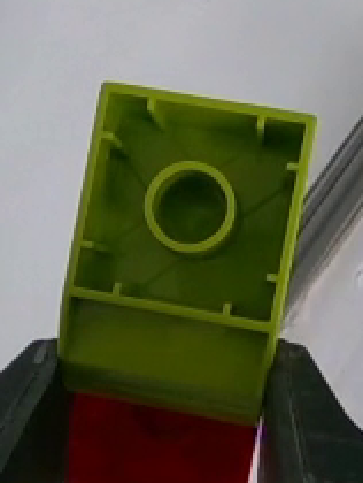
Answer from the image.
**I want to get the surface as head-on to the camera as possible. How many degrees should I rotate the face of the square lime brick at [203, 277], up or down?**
Turn it 2 deg down

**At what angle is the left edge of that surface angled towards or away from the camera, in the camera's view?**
4 deg away from the camera

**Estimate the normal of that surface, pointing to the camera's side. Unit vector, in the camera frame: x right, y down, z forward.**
[-0.10, -0.08, -0.99]

